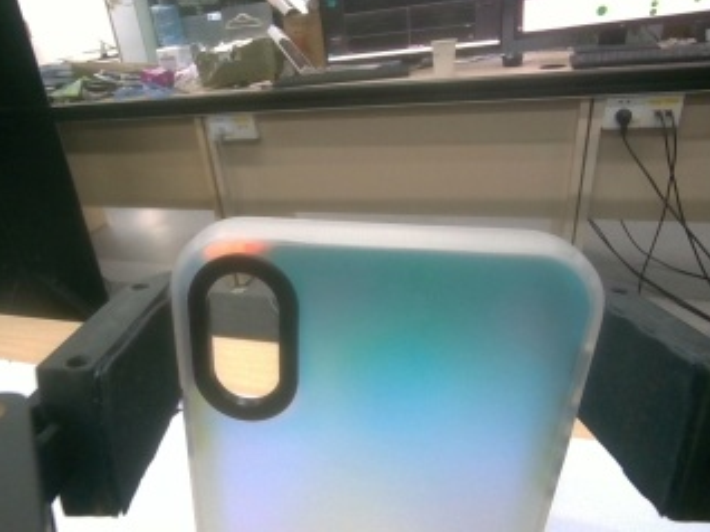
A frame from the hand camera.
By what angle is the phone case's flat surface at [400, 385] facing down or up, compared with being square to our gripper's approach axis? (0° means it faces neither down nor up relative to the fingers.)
2° down.

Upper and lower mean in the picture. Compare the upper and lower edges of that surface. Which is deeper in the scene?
The lower edge.

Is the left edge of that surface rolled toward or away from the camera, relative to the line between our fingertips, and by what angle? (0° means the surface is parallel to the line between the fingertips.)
3° away from the camera.

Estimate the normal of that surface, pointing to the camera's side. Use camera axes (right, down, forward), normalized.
[0.00, 0.34, -0.94]

